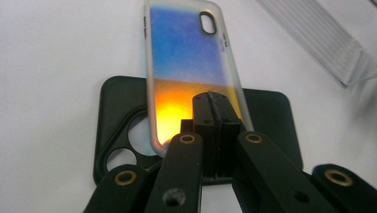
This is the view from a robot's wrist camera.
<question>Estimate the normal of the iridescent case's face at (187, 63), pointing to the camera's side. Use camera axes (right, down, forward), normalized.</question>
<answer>(0.31, -0.37, -0.87)</answer>
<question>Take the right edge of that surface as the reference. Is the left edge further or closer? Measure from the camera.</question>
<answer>Closer</answer>
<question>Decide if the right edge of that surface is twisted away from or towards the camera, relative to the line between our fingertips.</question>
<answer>Away from the camera</answer>
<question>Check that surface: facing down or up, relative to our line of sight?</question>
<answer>Up</answer>
